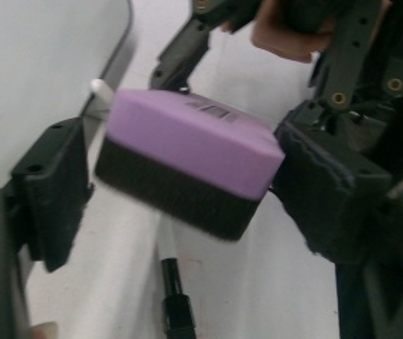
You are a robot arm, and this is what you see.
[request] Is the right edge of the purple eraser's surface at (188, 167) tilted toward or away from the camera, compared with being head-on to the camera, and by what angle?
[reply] 10 deg toward.
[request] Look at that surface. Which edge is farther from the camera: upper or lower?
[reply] Lower.
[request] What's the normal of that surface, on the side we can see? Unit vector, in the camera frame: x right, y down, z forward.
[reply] x=-0.13, y=0.19, z=-0.97
